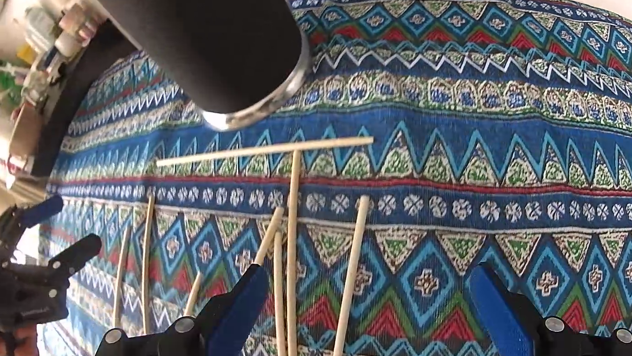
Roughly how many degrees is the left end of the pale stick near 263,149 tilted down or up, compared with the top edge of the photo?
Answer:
6 deg down
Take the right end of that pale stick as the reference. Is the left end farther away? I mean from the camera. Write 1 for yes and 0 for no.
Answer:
1
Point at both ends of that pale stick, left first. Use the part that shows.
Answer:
156,164 and 373,140
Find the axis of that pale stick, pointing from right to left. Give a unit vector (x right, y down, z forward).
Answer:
(-0.94, 0.05, 0.33)
